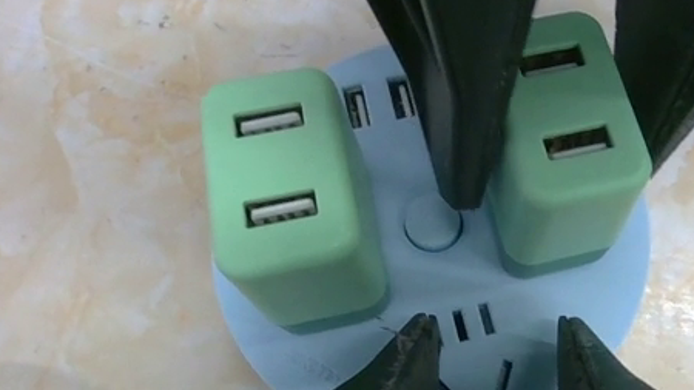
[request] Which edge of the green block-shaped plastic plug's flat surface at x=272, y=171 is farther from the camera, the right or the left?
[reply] left
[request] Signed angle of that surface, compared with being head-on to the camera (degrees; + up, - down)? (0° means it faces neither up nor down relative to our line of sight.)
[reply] 27
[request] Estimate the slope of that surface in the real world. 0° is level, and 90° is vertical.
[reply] 1 degree
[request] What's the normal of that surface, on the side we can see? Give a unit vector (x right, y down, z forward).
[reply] (-0.15, -0.42, -0.90)
